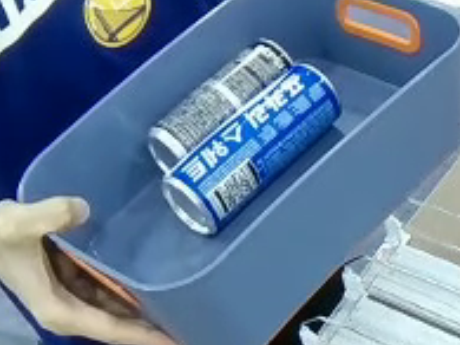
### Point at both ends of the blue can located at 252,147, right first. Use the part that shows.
327,81 and 179,216

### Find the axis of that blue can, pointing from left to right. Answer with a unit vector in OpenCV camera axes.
(0.69, -0.64, 0.34)

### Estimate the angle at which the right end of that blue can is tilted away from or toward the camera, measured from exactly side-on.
away by 22 degrees

